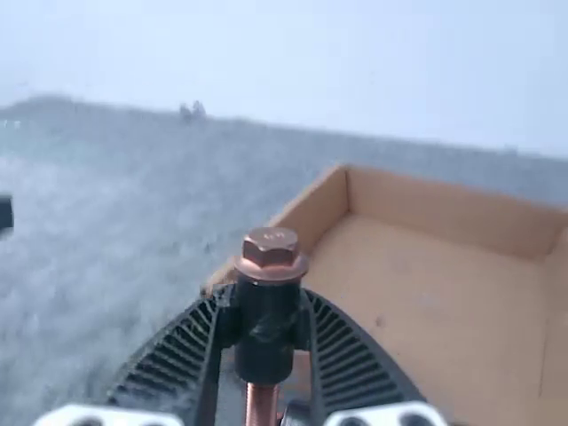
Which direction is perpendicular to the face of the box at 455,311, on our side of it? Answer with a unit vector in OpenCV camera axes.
[-0.07, -0.81, -0.58]

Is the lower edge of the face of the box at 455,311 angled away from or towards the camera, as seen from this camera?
Towards

